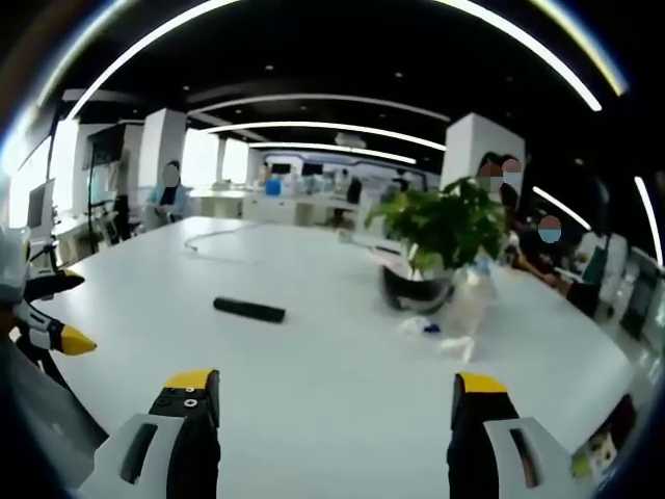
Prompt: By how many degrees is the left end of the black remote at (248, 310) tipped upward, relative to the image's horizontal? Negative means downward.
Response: 13

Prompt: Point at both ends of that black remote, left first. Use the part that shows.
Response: (214, 301) and (284, 317)

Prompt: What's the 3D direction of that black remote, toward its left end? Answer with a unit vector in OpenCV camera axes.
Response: [-0.99, -0.15, 0.05]

